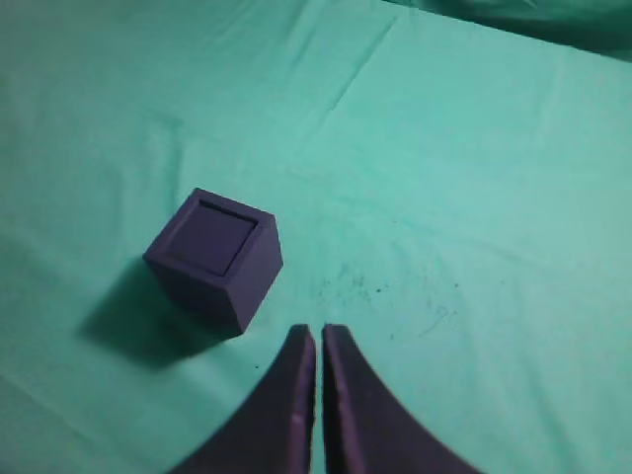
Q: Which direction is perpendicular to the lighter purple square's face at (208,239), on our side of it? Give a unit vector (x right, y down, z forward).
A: [-0.03, -0.58, -0.81]
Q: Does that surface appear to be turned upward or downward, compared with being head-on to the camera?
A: Up.
